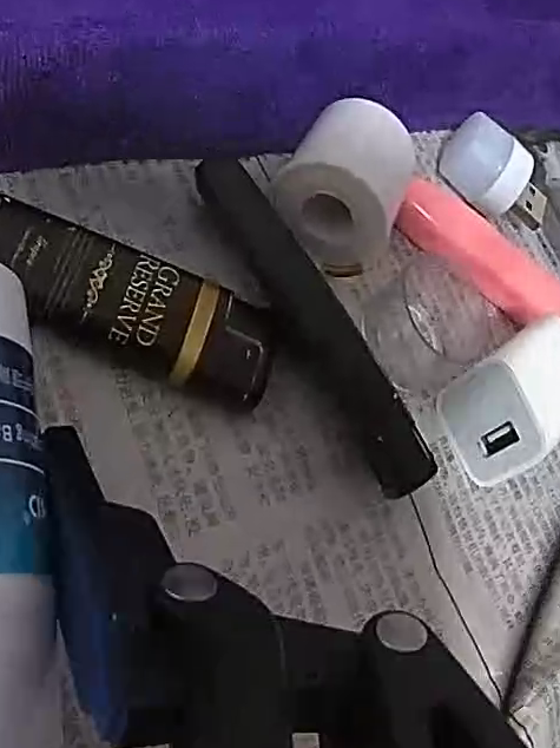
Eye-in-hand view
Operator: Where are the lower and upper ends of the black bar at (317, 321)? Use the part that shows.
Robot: (416, 489) and (203, 160)
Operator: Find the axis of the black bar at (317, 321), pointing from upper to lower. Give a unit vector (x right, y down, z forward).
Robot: x=0.54, y=0.83, z=-0.11
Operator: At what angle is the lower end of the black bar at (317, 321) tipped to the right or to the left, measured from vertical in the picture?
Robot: 33° to the right
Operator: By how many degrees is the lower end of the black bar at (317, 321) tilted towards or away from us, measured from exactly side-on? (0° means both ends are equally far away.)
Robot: 9° towards us
